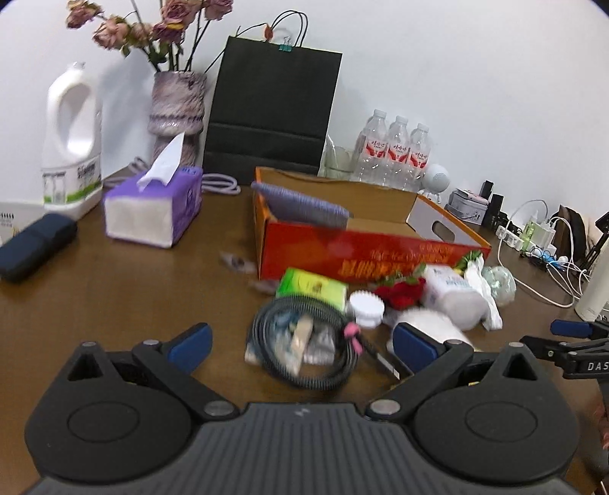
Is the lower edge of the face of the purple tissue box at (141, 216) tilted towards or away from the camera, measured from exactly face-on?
Away.
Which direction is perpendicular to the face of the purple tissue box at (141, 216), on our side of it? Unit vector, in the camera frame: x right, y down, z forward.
[0.06, 0.46, -0.88]
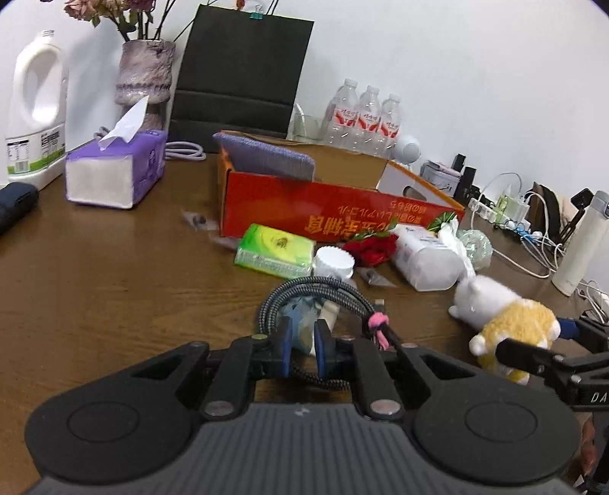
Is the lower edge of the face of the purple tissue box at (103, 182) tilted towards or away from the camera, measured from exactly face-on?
Away.
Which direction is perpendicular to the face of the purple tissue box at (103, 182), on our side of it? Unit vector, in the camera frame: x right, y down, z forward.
[0.16, 0.52, -0.84]
